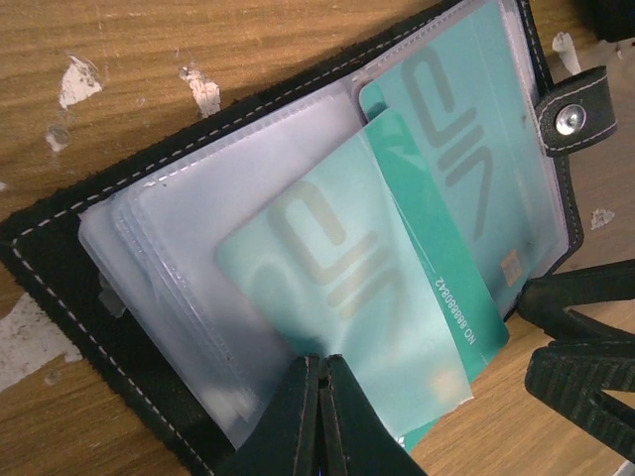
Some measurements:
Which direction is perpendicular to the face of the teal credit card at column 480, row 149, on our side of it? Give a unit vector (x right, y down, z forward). x=0.51, y=0.12, z=-0.85
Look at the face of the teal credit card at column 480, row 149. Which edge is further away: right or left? right
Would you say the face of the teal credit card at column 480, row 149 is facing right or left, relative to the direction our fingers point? right
